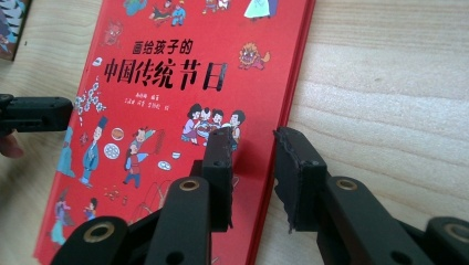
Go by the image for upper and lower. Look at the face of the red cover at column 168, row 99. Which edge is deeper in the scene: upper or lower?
The upper edge.
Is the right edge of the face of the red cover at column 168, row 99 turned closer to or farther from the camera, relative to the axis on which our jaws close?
Closer to the camera.
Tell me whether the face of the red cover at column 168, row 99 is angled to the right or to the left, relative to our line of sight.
To the left.
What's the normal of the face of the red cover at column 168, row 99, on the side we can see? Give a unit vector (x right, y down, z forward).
[-0.45, -0.15, -0.88]
